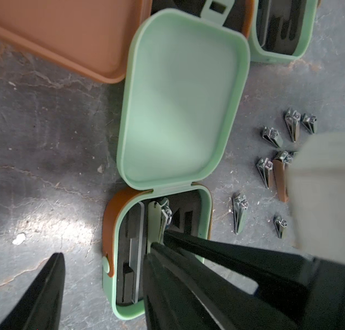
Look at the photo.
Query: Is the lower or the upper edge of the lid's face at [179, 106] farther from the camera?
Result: Lower
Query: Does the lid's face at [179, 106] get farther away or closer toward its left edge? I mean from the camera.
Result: Closer
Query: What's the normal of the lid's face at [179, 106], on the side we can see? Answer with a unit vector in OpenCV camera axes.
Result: [0.66, 0.41, -0.63]
